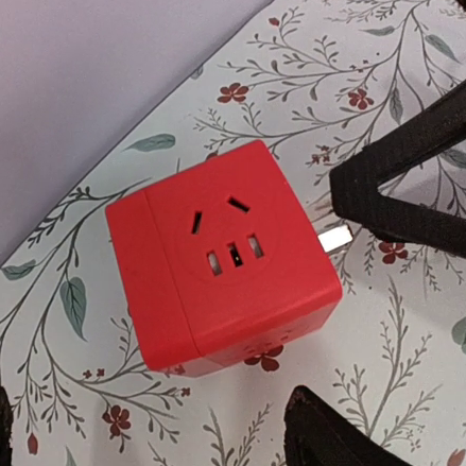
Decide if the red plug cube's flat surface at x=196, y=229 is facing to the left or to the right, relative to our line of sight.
left

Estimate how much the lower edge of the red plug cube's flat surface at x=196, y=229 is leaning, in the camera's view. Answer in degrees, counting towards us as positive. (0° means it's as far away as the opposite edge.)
25

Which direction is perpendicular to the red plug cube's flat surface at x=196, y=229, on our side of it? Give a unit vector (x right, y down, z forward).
[-0.12, -0.40, -0.91]

